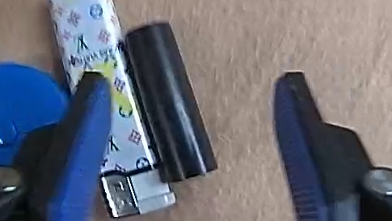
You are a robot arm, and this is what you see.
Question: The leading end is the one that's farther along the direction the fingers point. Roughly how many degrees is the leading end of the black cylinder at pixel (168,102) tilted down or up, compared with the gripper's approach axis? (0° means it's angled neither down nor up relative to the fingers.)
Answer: 55 deg up

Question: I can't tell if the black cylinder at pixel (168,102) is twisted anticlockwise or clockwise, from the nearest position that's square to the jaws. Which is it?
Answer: anticlockwise

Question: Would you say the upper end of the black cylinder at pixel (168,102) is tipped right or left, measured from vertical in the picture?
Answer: left

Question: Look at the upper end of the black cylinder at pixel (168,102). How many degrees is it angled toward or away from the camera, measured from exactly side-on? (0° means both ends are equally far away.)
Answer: 4 deg away from the camera

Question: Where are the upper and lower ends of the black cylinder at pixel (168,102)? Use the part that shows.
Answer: (144,24) and (193,179)

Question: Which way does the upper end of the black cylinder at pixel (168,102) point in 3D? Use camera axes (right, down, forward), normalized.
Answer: x=-0.31, y=-0.95, z=0.03

